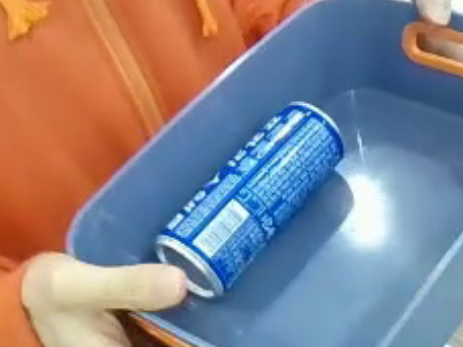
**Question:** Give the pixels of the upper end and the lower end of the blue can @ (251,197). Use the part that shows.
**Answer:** (324,114) and (181,282)

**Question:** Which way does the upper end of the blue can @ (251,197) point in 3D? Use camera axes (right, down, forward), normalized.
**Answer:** x=0.58, y=-0.67, z=0.47

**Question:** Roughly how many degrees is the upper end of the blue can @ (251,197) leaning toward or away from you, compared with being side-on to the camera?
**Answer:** Away by 28 degrees.

